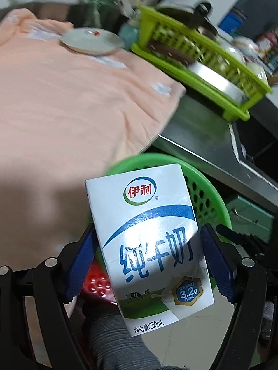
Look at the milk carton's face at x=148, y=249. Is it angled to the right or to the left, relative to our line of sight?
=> right
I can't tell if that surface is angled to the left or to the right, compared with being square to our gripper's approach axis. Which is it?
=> right
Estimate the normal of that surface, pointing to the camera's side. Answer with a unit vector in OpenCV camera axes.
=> [0.16, -0.25, -0.96]
